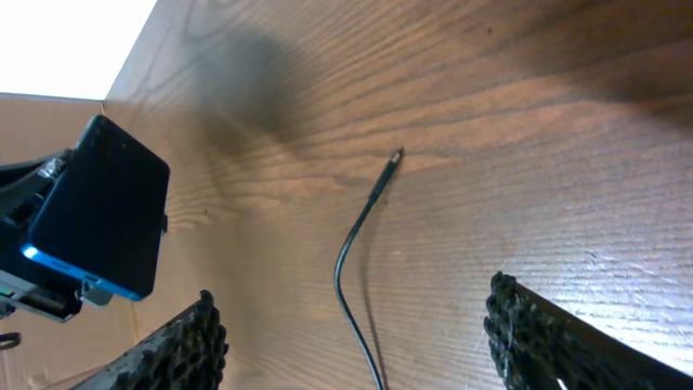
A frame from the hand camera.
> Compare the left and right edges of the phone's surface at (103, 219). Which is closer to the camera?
Left.
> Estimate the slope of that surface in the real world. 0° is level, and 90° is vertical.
59°.
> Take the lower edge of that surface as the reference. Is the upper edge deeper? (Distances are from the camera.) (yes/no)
Yes.
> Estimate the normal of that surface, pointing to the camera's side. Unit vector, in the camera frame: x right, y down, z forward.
[0.81, -0.56, -0.16]
